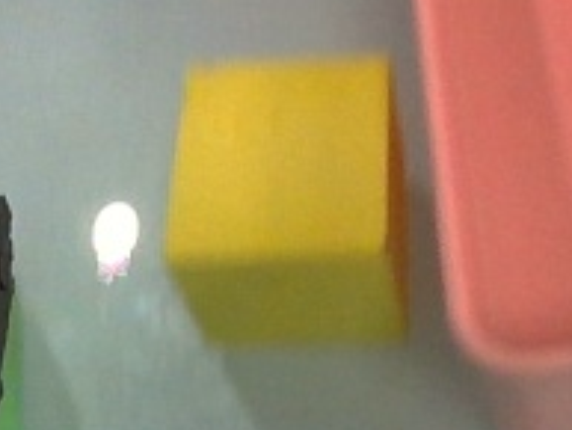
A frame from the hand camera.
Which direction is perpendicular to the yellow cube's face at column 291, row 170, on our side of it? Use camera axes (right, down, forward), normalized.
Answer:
[-0.17, -0.48, -0.86]
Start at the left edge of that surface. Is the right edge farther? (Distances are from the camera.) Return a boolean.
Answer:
false
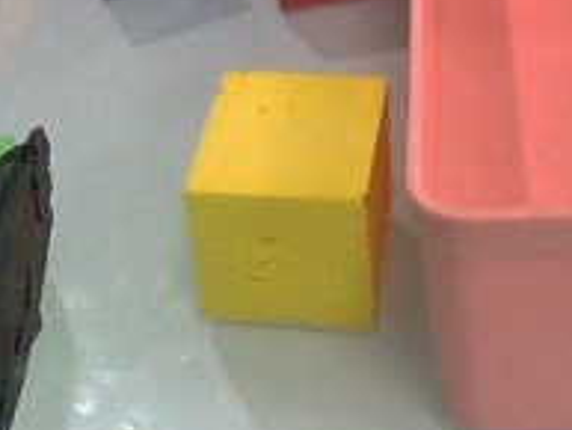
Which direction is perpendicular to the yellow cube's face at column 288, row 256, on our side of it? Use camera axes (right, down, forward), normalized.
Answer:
[-0.19, 0.71, -0.68]
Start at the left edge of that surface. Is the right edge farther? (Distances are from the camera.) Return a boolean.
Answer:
false
